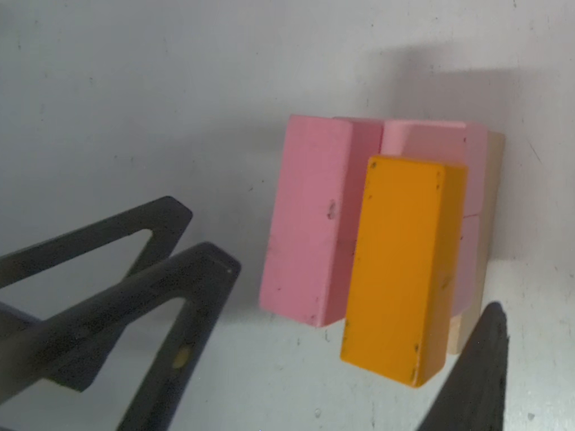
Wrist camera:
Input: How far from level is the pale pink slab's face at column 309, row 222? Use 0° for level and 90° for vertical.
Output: 1°
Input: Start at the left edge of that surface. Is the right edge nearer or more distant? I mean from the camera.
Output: nearer
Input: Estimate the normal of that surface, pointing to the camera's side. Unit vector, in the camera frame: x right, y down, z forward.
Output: (-0.75, 0.06, -0.66)
